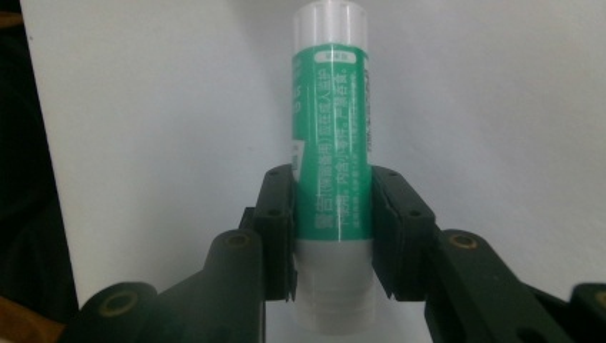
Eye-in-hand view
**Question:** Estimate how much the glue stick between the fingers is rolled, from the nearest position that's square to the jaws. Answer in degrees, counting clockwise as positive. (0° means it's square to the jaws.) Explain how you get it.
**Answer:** Ends: upper (331, 0); lower (334, 334)
Axis, lower to upper (right, down, forward): [-0.01, -1.00, 0.03]
Fingers: [-0.01, -0.31, 0.95]
Result: -1

